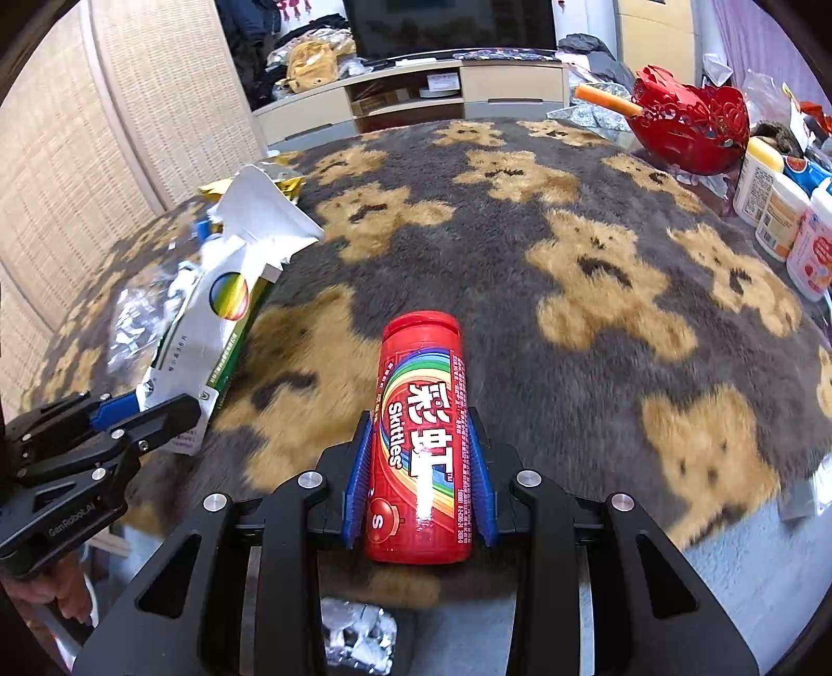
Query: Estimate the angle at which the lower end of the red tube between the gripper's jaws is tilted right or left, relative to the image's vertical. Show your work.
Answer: Ends: lower (x=416, y=564); upper (x=427, y=310)
Result: left by 2°
